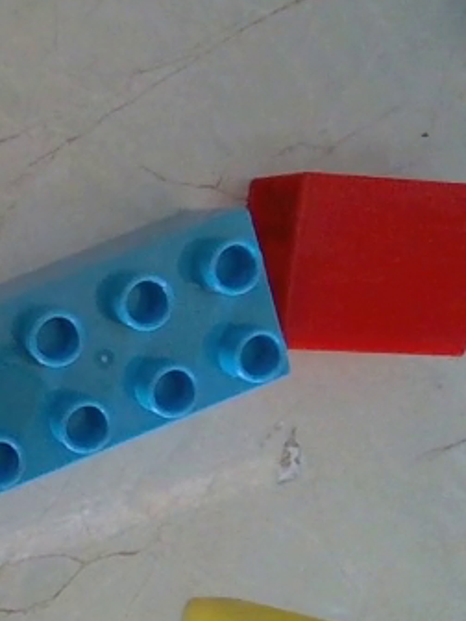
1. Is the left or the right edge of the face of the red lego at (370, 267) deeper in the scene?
Right.
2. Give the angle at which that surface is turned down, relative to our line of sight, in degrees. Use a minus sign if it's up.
4
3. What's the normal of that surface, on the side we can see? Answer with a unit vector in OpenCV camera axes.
(0.54, 0.10, -0.84)
